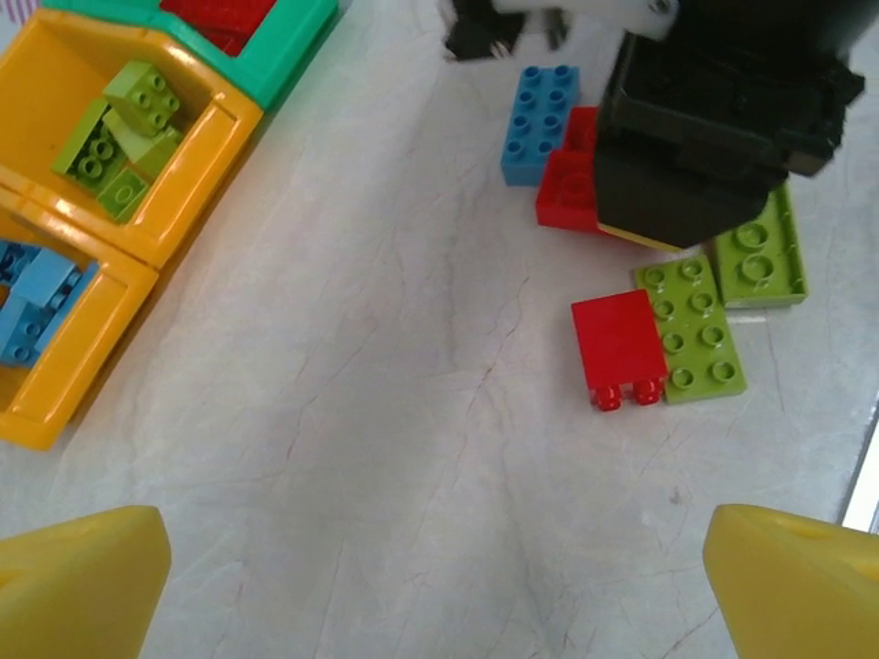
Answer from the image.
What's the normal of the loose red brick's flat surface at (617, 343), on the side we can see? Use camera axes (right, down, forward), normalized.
(-0.27, -0.31, -0.91)
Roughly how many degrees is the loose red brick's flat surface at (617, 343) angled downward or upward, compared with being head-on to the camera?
17° up
